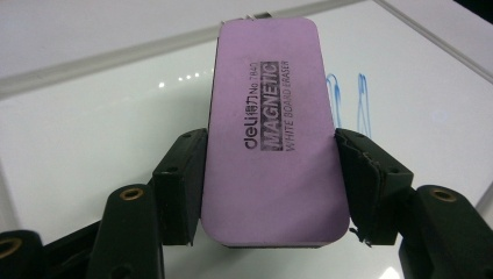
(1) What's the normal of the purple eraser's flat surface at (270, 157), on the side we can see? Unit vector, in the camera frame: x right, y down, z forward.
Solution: [0.01, -0.41, -0.91]
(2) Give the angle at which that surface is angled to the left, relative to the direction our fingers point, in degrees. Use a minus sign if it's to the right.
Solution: -1
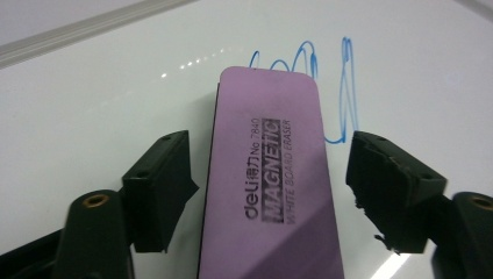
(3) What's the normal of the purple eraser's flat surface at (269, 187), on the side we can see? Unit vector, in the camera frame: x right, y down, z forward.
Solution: [0.11, -0.50, -0.86]
